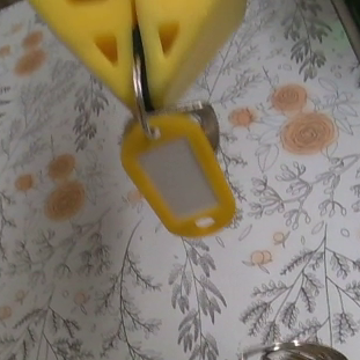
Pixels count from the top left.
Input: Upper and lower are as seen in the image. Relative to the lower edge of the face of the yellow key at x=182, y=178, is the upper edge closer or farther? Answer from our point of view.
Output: Closer
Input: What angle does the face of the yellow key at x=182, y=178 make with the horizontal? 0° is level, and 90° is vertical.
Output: 75°
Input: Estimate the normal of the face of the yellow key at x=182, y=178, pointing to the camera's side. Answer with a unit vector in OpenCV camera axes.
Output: x=-0.03, y=0.60, z=-0.80
